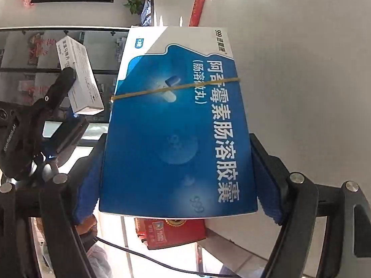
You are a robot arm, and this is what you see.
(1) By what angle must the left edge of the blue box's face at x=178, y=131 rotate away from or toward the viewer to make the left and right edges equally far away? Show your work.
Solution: Normal (right, down, forward): [0.05, -0.33, -0.94]
Result: turn it away from the viewer by 1°
